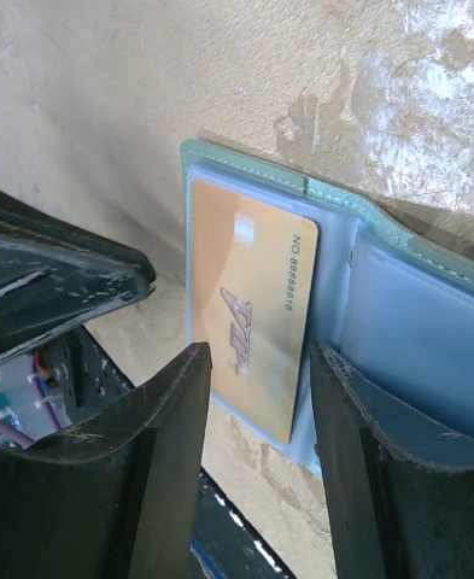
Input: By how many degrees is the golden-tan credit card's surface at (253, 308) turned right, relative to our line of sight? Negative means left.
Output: -48
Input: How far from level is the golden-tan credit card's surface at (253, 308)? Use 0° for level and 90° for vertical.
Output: 5 degrees.
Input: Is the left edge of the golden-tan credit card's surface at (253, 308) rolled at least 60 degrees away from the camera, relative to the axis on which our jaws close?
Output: No.
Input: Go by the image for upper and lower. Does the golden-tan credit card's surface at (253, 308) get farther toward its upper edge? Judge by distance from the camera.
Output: No.
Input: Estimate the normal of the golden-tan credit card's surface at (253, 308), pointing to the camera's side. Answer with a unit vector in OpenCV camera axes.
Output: x=-0.72, y=0.30, z=-0.62
